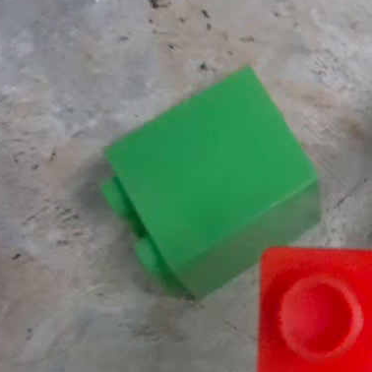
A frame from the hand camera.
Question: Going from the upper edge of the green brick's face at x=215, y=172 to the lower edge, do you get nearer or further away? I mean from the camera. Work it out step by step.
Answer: Normal (right, down, forward): x=-0.20, y=-0.33, z=-0.92
Result: Nearer.

